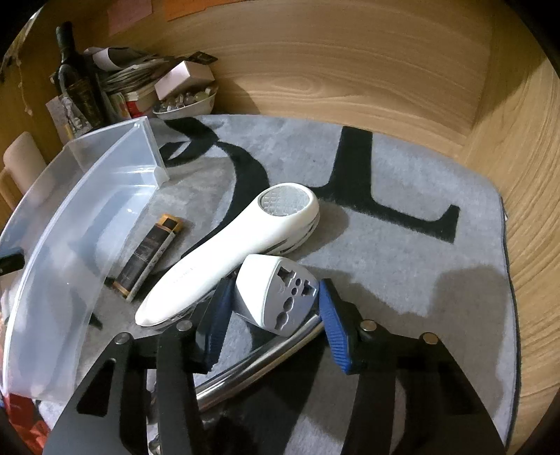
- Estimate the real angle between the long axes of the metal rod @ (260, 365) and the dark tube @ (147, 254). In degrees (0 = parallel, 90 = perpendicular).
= 31 degrees
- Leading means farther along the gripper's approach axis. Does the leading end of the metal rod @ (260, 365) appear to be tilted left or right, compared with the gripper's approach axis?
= Right
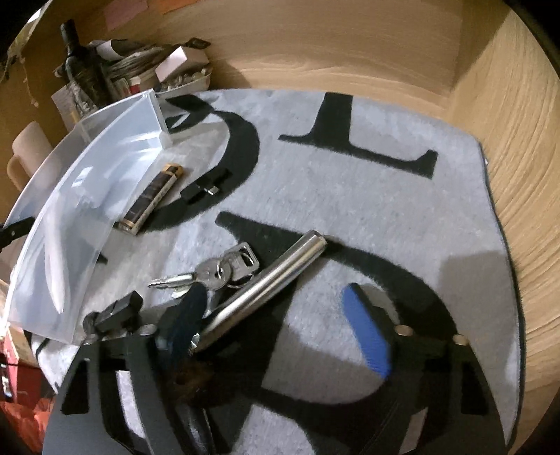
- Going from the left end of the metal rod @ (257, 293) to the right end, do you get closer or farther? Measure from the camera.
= Farther
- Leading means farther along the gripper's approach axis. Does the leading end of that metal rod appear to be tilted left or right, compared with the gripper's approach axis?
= Right
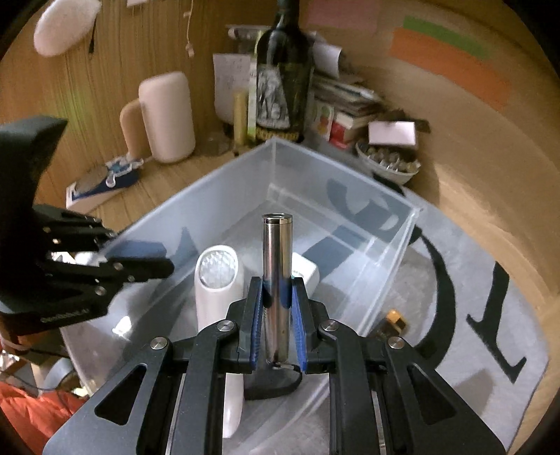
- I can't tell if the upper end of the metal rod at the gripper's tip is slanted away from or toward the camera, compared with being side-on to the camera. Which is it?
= Toward
